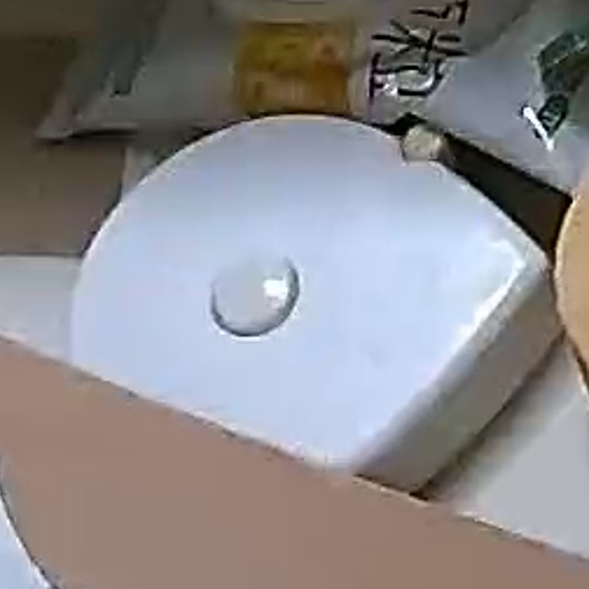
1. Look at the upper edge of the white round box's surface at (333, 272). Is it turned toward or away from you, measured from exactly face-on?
away
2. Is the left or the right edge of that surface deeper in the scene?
left
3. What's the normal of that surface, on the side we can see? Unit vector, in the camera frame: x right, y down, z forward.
x=-0.36, y=-0.43, z=-0.83
